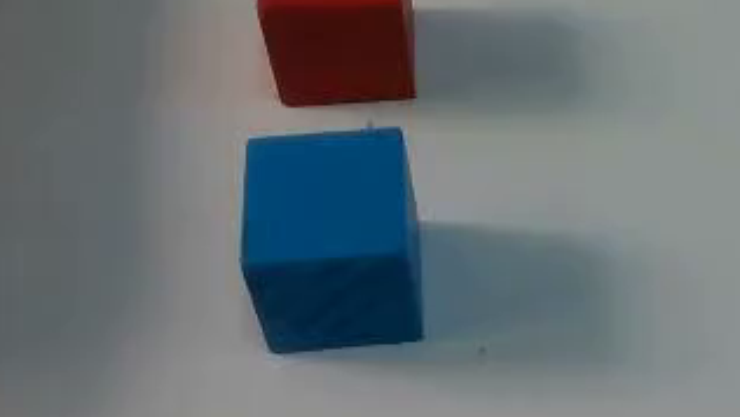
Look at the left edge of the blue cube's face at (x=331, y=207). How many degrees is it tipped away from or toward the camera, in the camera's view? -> Away from the camera by 9°
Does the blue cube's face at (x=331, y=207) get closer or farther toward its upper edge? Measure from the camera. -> Farther
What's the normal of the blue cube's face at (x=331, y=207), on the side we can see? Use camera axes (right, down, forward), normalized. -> x=-0.11, y=-0.61, z=-0.79
